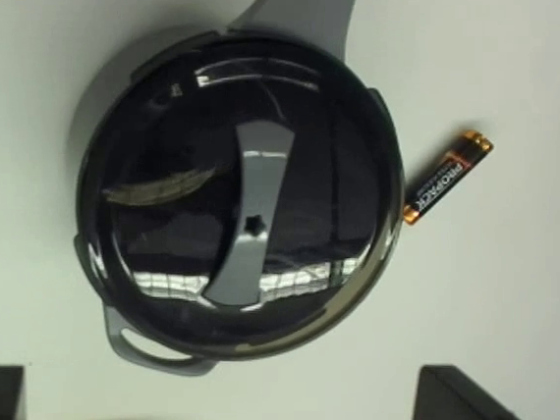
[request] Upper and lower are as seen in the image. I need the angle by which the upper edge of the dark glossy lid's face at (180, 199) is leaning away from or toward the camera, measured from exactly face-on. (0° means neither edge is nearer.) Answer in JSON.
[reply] {"direction": "toward", "degrees": 16}
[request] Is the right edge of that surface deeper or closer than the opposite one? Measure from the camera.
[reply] Deeper
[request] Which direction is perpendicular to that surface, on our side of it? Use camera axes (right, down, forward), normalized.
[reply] x=0.28, y=0.28, z=-0.92
